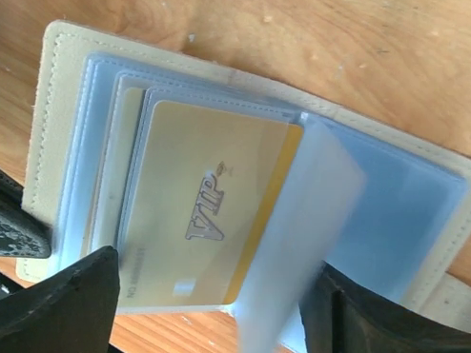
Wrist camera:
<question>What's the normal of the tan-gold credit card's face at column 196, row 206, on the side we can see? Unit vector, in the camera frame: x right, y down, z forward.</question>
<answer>x=0.34, y=0.38, z=-0.86</answer>
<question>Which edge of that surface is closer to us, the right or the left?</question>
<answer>Left</answer>
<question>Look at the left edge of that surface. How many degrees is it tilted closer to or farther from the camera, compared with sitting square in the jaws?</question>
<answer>19 degrees closer</answer>
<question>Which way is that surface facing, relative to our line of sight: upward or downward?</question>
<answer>Down</answer>
